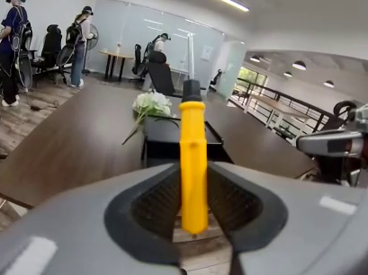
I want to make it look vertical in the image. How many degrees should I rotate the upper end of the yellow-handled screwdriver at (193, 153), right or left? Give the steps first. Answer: Ends: upper (192, 80); lower (194, 235)
Result: turn it right by 1°
